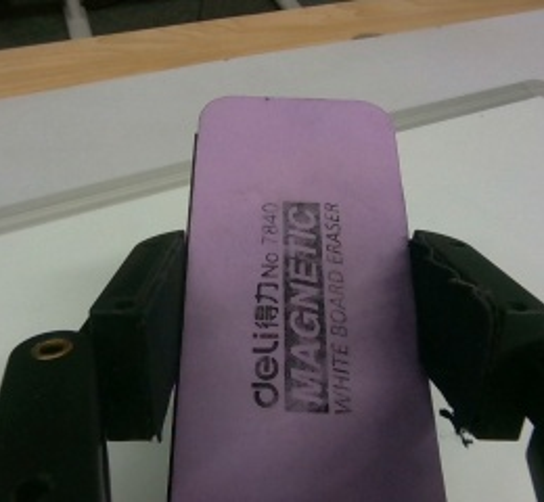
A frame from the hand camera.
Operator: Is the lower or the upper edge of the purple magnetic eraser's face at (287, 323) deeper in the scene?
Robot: the upper edge
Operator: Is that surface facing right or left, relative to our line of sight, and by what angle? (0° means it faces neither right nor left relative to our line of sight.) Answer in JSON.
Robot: {"direction": "right", "degrees": 6}
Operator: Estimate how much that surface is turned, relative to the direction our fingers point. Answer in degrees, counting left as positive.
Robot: -3
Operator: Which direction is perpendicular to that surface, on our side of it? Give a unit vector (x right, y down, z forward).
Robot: x=0.07, y=-0.41, z=-0.91
